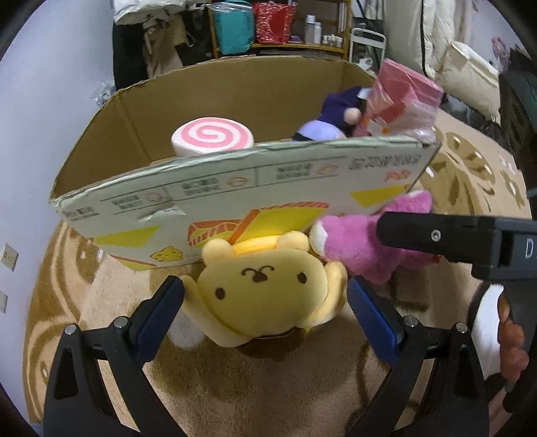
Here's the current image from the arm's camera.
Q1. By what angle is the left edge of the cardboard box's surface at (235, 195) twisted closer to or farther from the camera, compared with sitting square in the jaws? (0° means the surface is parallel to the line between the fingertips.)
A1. Closer to the camera by 12°.

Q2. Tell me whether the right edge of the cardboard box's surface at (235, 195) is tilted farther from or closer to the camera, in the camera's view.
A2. Farther from the camera.

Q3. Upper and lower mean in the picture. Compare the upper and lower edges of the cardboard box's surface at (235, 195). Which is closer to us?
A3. The upper edge.

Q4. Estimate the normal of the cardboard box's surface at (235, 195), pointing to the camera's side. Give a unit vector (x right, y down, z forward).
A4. x=0.21, y=0.85, z=-0.48

